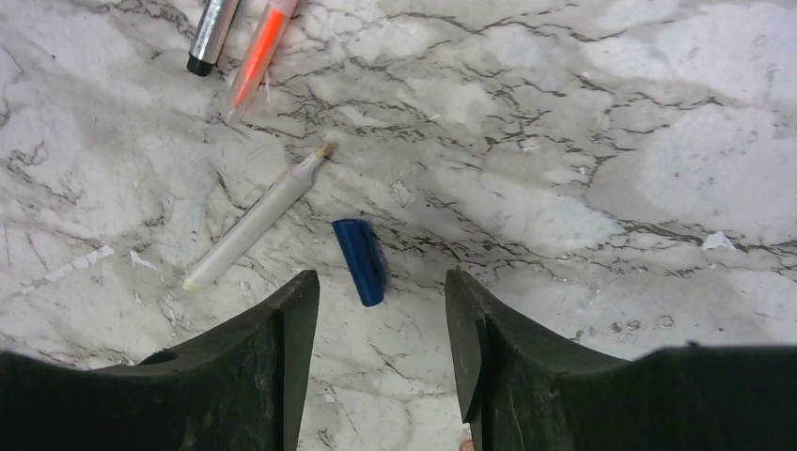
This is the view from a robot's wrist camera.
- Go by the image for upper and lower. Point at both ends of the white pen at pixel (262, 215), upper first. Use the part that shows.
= (331, 145) and (187, 291)
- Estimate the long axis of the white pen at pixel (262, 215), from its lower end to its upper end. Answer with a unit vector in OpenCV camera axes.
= (0.72, -0.60, -0.36)
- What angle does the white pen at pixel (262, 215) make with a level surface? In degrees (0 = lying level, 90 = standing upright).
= 1°
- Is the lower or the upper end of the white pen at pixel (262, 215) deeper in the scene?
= The lower end
